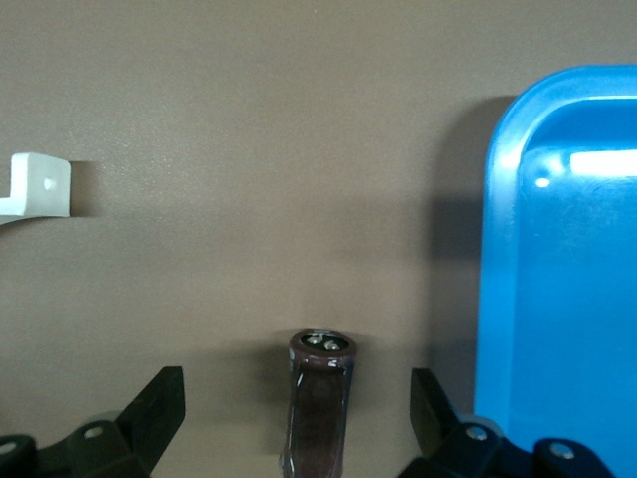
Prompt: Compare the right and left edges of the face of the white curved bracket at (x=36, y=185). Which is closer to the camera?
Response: left

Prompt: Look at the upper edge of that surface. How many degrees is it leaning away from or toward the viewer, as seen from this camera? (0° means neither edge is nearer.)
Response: toward by 2°

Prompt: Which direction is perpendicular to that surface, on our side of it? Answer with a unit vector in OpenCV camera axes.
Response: x=1.00, y=0.06, z=-0.07

